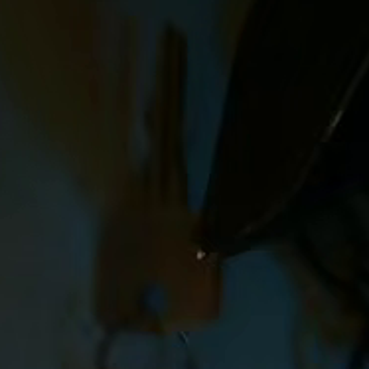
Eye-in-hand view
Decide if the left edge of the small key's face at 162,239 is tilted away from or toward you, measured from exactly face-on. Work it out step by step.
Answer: Normal (right, down, forward): [0.27, -0.14, -0.95]
Result: toward
